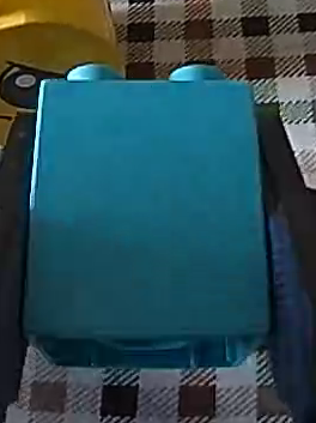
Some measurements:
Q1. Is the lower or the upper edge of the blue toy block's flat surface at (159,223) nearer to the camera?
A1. lower

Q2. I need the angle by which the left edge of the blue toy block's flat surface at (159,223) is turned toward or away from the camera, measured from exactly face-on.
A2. 1 degree away

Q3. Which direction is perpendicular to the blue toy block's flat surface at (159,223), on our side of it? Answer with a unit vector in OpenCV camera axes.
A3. x=-0.02, y=-0.29, z=-0.96

